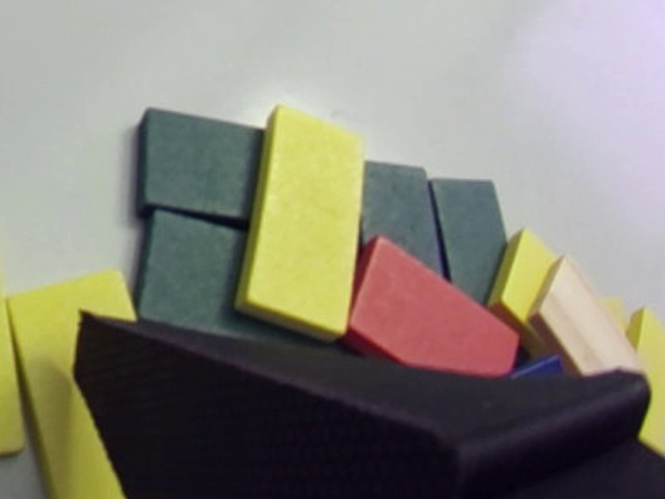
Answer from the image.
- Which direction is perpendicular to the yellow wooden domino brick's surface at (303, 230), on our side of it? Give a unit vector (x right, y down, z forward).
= [0.49, -0.36, -0.80]
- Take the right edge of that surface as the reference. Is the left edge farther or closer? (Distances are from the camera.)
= closer
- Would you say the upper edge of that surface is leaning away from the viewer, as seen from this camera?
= yes
